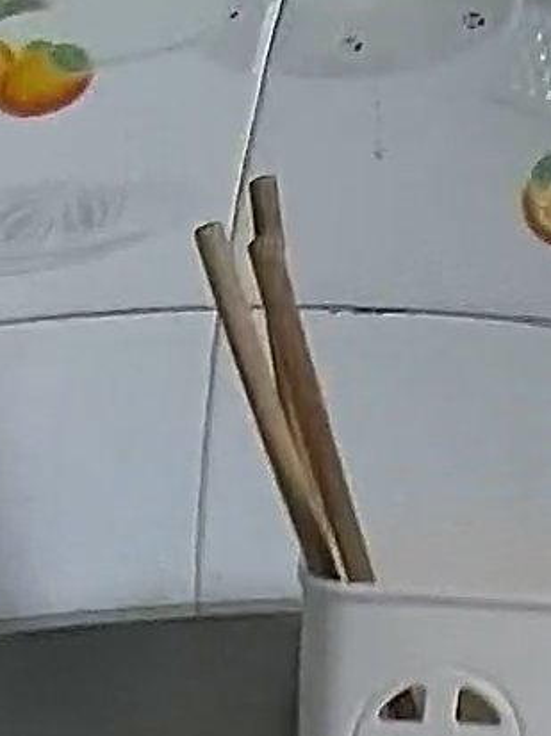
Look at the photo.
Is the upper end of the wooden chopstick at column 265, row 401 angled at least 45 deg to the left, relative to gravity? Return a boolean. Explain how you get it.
Ends: upper column 207, row 223; lower column 330, row 580
Axis, lower to upper (right, down, forward): (-0.35, -0.94, 0.01)
Up: (0.06, -1.00, 0.00)
Result: False
